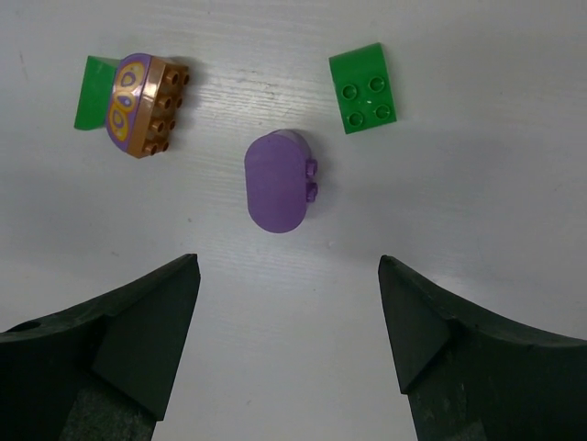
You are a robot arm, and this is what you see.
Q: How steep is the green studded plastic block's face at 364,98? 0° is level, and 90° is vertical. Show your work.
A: Normal (right, down, forward): (-0.17, 0.31, -0.94)
Up: (-0.16, 0.33, -0.93)
Result: 1 degree
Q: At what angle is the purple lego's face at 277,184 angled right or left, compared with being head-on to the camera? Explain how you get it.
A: Normal (right, down, forward): (-0.15, 0.33, -0.93)
Result: 12 degrees left
